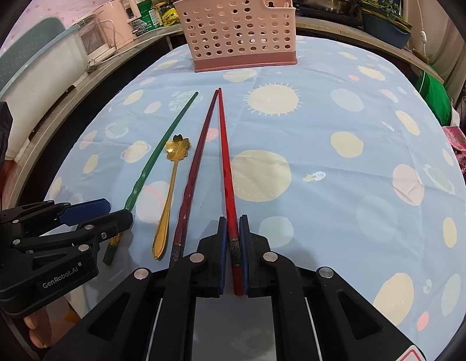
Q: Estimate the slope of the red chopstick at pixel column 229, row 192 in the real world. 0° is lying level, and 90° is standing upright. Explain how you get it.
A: Ends: lower column 240, row 295; upper column 219, row 88
Axis, upper to lower (right, down, forward): [0.10, 0.82, -0.56]
Up: [-0.17, -0.51, -0.84]
Result: 2°
